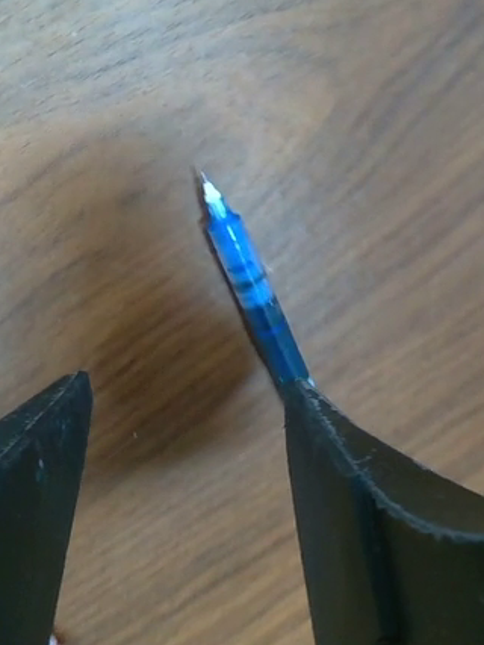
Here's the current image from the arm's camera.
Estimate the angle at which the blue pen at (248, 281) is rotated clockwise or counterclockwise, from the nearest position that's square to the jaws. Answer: Counterclockwise by 27°.
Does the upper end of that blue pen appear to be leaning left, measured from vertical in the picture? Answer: Yes.
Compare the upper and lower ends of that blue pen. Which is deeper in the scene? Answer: The lower end.
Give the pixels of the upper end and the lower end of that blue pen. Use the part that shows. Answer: (201, 173) and (295, 388)
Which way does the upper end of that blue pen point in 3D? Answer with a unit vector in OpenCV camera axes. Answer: x=-0.38, y=-0.85, z=-0.37
